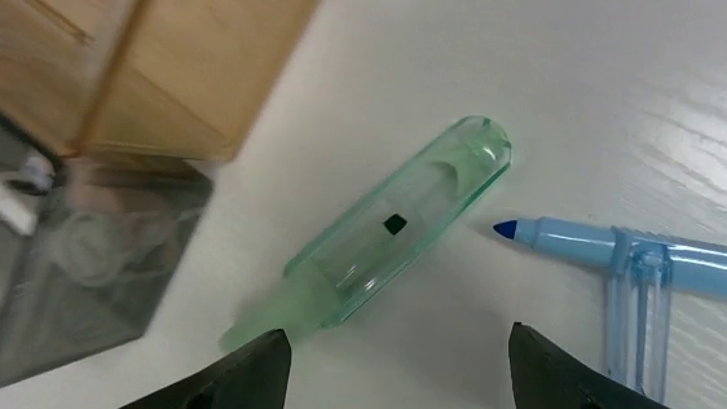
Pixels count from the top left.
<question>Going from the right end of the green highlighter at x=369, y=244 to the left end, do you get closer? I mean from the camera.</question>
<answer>No</answer>
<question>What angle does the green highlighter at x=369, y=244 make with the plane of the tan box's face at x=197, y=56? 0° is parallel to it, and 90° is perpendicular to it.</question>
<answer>17°</answer>
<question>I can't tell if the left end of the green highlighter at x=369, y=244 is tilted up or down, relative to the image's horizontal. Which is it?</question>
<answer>Down</answer>
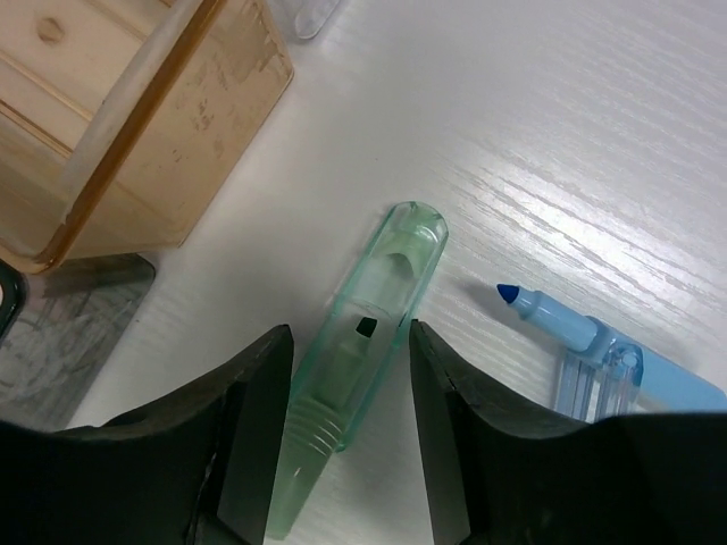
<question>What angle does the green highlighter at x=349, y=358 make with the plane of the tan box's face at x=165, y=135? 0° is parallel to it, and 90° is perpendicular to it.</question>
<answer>10°</answer>
